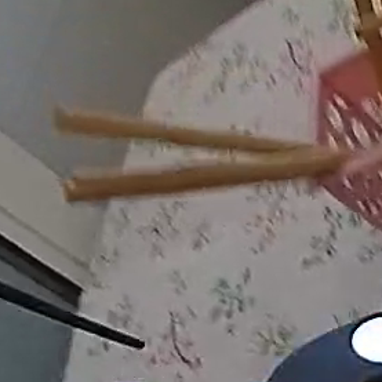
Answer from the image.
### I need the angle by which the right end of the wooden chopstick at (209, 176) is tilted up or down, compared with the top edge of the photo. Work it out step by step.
Ends: right (357, 157); left (63, 190)
Result: 6° up

